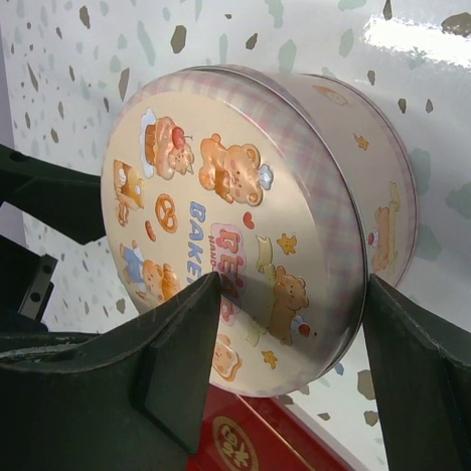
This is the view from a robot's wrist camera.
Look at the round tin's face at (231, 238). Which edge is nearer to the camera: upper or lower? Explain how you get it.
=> Normal (right, down, forward): [-0.68, 0.29, -0.67]
Result: upper
